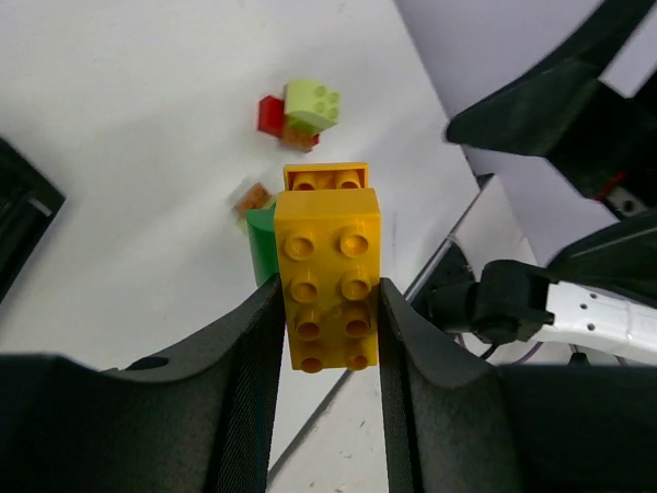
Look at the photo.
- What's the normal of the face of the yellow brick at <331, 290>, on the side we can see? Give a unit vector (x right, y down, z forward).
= (0.00, 0.50, -0.86)
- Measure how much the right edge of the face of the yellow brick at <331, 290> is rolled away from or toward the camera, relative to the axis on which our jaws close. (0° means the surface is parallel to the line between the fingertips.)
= 3 degrees away
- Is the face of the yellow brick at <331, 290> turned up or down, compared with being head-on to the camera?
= down
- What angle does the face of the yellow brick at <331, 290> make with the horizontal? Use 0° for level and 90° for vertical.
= 54 degrees
